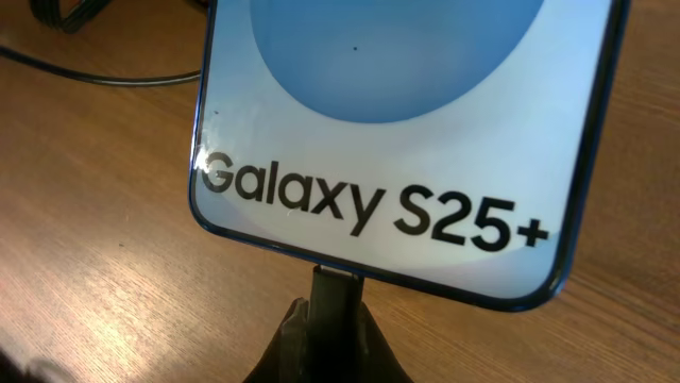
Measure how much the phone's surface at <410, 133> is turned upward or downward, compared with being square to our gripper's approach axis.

upward by 23°

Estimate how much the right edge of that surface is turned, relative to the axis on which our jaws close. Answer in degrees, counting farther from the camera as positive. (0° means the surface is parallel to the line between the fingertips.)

-16

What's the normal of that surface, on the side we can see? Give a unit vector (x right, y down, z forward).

[-0.28, 0.02, -0.96]

